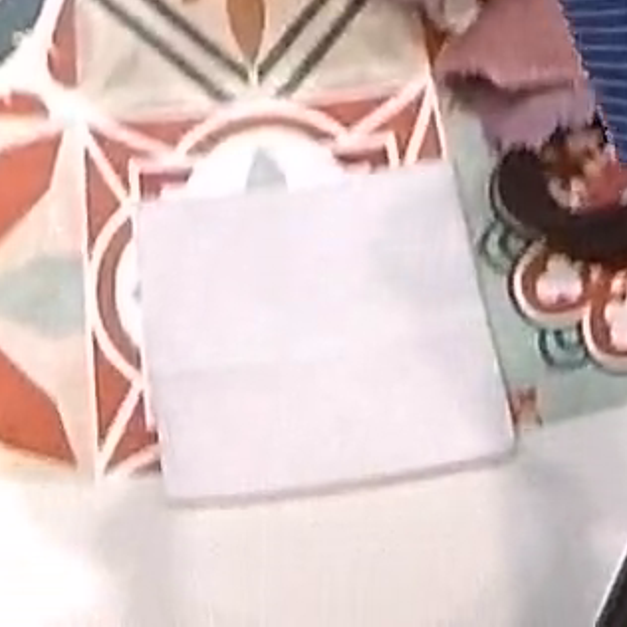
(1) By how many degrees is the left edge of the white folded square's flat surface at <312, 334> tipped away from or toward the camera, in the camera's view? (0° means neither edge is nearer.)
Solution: 1° toward the camera.
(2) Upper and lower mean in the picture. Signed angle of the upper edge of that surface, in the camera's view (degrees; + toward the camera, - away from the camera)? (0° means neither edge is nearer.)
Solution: -7
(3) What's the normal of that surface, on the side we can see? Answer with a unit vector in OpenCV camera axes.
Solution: (0.02, -0.14, -0.99)
